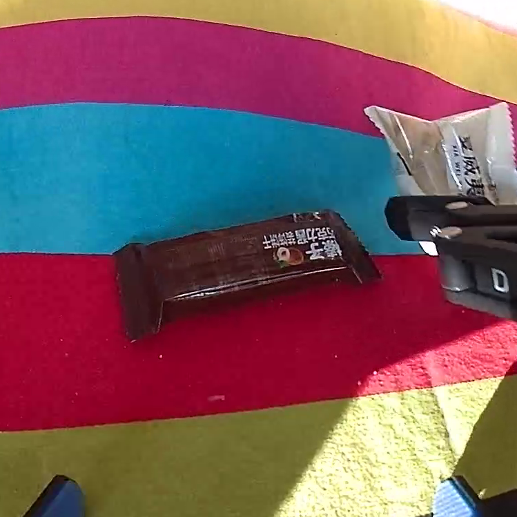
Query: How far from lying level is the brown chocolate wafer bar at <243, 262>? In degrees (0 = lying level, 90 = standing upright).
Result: 4°
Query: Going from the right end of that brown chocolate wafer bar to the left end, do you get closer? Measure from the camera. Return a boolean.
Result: True
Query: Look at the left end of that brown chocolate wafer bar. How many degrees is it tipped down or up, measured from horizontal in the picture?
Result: 13° down
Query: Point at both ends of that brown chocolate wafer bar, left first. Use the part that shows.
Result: <116, 294> and <372, 236>
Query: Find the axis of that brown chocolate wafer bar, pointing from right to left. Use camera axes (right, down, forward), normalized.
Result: x=-0.95, y=0.21, z=-0.21
